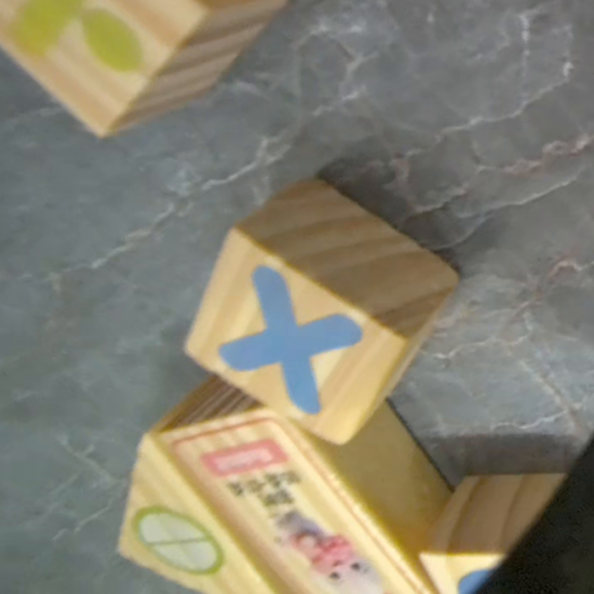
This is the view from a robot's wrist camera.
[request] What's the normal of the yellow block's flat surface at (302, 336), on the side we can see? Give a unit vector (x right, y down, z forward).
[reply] [-0.62, 0.58, -0.52]
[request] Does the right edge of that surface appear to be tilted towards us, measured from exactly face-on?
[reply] yes
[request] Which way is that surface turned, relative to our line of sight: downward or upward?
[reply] downward
